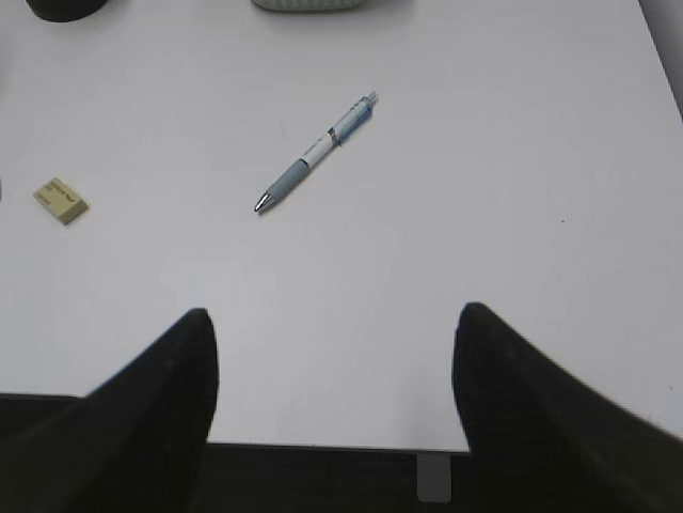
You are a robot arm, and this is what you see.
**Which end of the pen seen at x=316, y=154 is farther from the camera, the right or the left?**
The right end.

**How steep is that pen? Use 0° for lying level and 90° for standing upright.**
1°.

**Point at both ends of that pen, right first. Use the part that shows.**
x=378, y=96 and x=254, y=211

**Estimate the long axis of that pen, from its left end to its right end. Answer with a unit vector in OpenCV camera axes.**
x=0.64, y=-0.68, z=0.35

